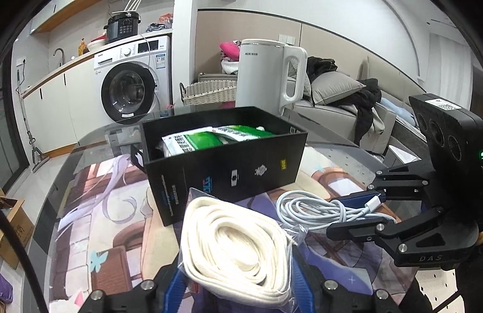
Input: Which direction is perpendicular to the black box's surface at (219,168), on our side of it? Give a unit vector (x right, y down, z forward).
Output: [0.49, 0.44, -0.75]
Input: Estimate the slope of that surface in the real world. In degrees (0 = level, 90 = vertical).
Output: 90 degrees
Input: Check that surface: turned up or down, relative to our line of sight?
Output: Down
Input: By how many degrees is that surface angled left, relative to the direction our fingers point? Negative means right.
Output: -32
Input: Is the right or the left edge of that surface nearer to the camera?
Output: The left edge
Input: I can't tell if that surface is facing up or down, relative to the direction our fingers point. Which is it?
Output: Down
